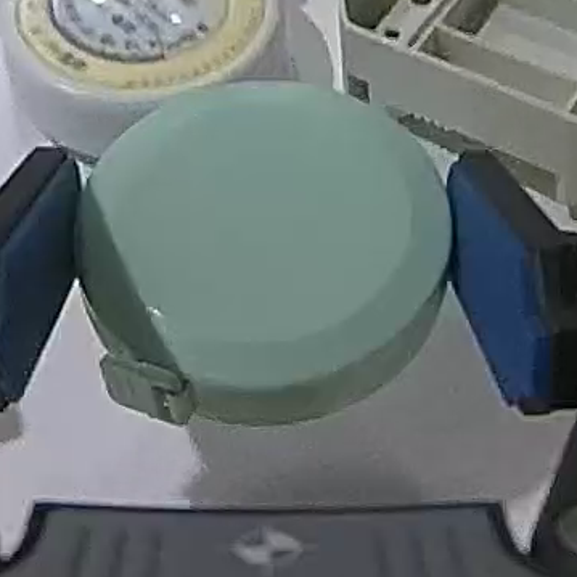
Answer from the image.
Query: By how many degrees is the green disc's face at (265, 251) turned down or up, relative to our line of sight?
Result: Up by 30 degrees.
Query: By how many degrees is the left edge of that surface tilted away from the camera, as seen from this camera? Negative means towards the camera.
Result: 4
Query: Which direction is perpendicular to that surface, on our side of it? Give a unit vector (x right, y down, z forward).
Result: x=-0.04, y=-0.48, z=-0.88
